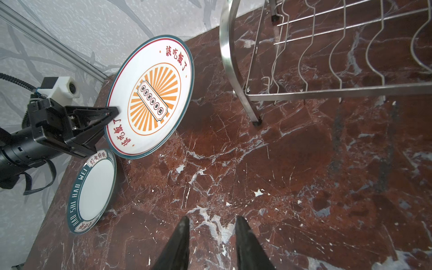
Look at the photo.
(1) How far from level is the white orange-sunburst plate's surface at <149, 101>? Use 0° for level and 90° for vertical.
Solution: 9°
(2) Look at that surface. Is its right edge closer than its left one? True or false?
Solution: true
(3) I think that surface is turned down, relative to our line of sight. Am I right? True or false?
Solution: false
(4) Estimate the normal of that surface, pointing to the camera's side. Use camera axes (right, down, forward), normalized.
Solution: (-0.41, -0.24, -0.88)
